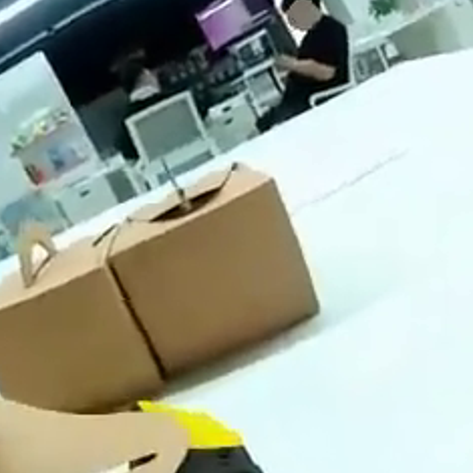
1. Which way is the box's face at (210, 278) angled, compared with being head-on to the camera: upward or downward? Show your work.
Normal (right, down, forward): x=0.21, y=0.25, z=-0.95
Result: down
